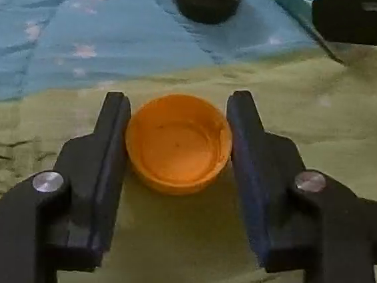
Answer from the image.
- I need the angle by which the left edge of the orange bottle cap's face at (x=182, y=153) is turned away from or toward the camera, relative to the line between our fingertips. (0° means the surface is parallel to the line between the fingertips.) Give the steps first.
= Normal (right, down, forward): [0.10, -0.33, -0.94]
Line between the fingertips: [1.00, 0.00, 0.03]
Result: Toward by 4 degrees.
